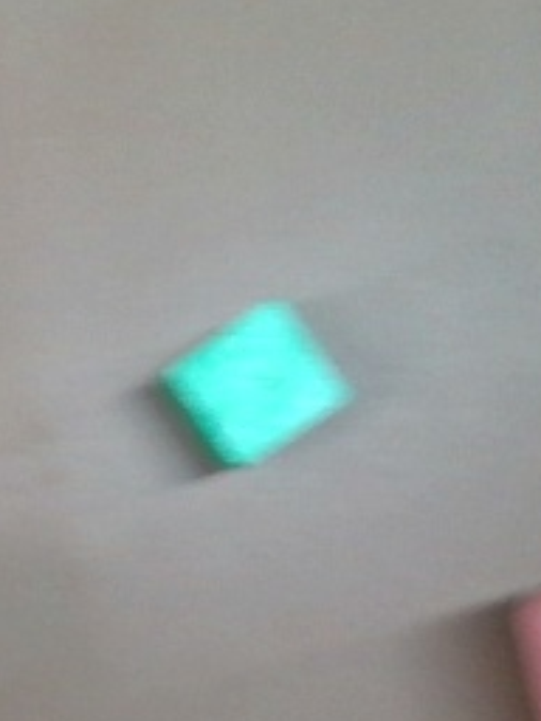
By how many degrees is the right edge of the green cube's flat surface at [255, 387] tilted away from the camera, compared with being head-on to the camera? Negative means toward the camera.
7

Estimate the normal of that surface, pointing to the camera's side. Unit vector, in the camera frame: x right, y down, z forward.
[0.14, -0.10, -0.99]

